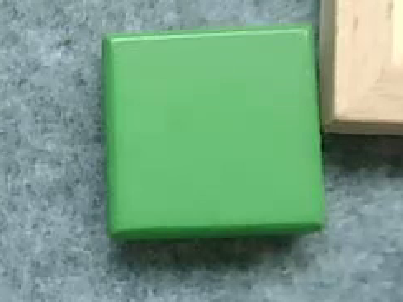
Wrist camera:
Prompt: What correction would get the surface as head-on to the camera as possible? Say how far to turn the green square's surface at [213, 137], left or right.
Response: turn it left by 10 deg

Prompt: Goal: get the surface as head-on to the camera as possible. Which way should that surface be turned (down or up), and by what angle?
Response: turn it down by 14 deg

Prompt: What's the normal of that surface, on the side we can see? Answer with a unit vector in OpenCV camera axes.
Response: [0.15, -0.22, -0.96]

